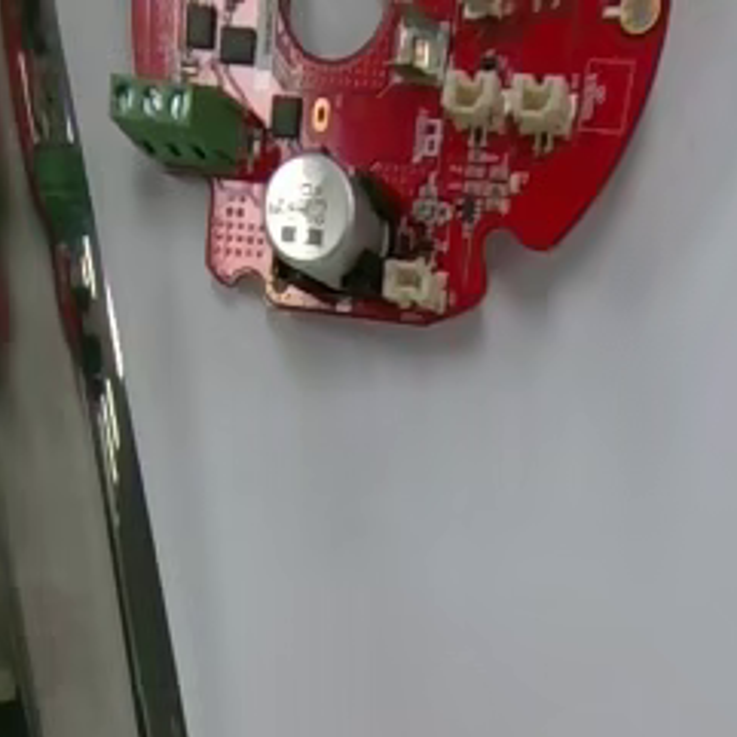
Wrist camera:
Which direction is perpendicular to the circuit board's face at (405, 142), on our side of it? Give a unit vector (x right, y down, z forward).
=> (-0.40, -0.17, -0.90)
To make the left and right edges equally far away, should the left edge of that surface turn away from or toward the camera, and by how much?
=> turn it 23° toward the camera
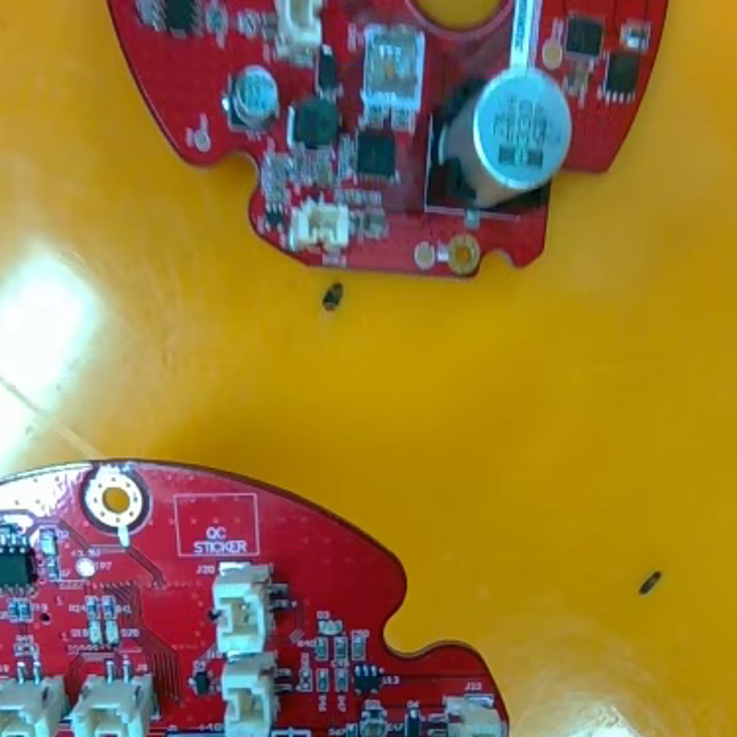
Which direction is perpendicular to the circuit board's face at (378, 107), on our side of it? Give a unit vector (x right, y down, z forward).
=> (0.28, -0.01, -0.96)
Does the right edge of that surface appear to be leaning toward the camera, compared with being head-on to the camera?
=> no
